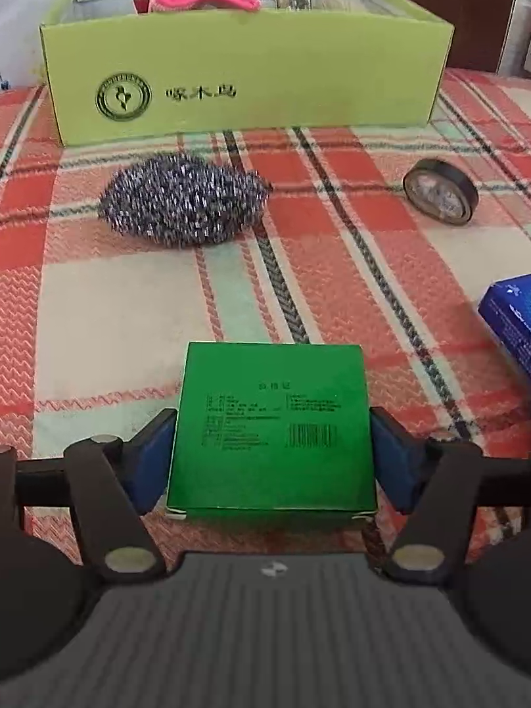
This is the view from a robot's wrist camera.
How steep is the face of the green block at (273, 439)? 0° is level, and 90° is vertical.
4°
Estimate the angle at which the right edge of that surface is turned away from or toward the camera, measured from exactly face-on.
1° away
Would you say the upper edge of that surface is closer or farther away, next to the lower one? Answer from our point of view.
farther away
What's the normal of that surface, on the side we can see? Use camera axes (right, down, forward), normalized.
[0.01, -0.59, -0.80]
